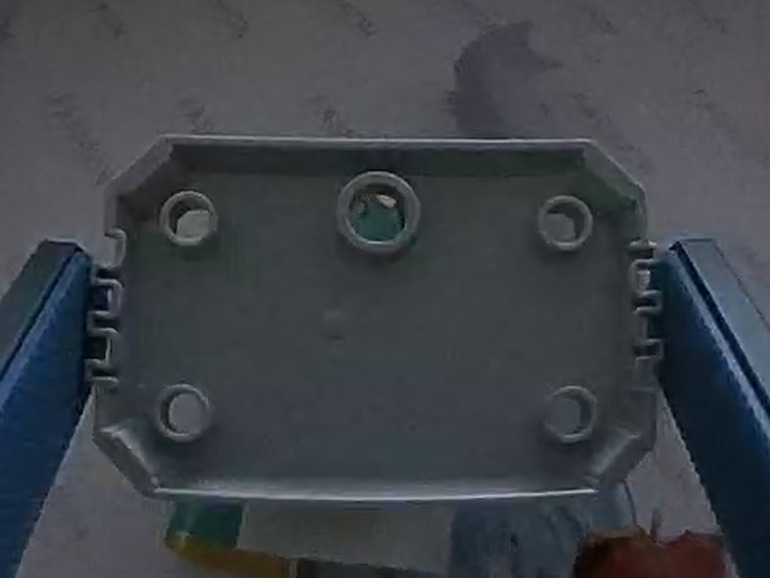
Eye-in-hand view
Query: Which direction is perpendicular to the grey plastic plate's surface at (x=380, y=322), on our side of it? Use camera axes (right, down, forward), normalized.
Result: x=0.00, y=-0.18, z=-0.98
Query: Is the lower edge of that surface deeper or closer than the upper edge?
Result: closer
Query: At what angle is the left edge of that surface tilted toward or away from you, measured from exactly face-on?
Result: 0°
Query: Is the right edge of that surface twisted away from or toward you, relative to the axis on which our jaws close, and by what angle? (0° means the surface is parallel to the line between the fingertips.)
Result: 1° toward
